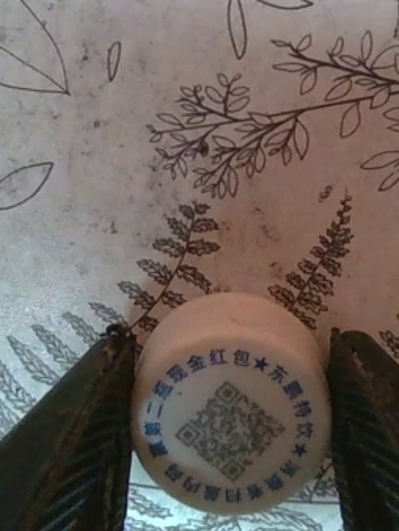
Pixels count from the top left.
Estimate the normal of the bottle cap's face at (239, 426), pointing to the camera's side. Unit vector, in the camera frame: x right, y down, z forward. (-0.06, 0.34, -0.94)
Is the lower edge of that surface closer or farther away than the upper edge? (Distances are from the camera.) Farther away
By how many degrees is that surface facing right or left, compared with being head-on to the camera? 0°
